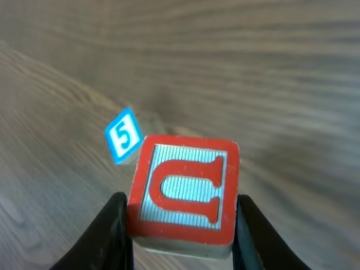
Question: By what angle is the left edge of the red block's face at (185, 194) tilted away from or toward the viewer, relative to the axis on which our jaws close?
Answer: away by 6°

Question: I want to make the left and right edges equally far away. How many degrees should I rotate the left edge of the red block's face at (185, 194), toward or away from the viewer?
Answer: turn it toward the viewer by 7°

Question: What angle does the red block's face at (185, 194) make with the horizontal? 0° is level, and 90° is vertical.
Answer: 37°

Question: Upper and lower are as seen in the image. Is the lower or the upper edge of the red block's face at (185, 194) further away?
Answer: upper

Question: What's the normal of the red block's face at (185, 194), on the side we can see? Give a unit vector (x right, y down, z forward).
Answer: (-0.14, -0.46, -0.88)

